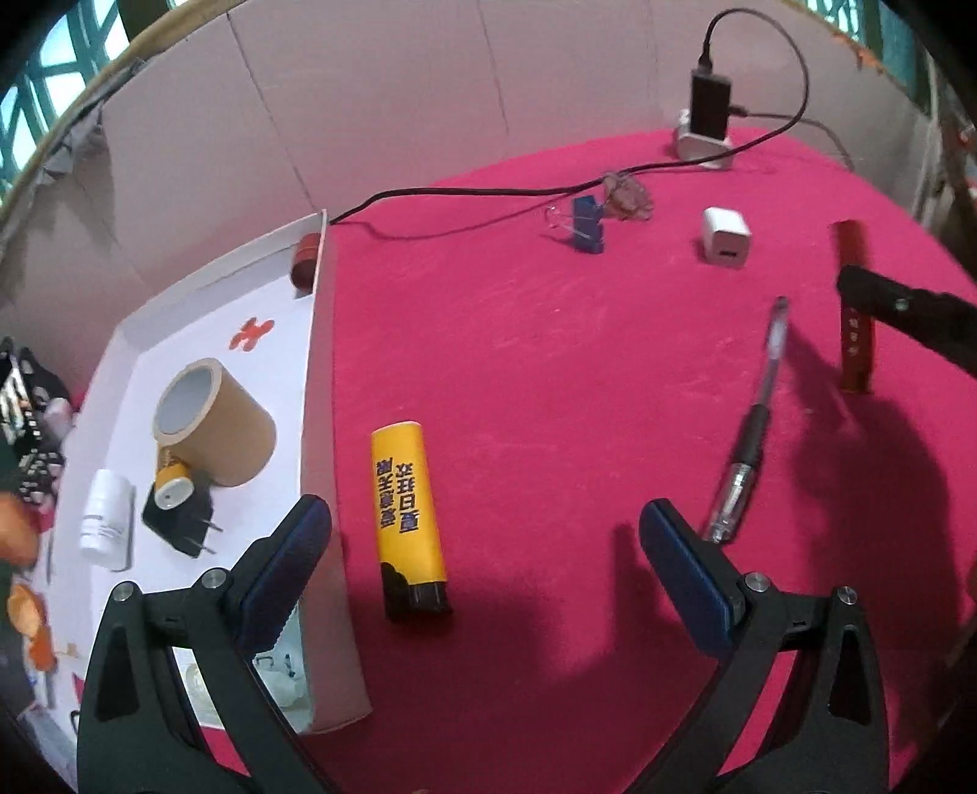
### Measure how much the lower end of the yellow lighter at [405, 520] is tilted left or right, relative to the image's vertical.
6 deg right

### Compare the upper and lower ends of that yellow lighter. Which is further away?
upper

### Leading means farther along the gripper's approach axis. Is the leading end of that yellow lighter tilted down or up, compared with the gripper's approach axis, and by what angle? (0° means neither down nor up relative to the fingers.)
40 deg up

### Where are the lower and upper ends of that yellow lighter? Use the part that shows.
[418, 617] and [396, 422]

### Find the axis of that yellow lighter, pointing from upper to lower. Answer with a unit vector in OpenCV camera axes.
x=0.19, y=0.80, z=-0.56

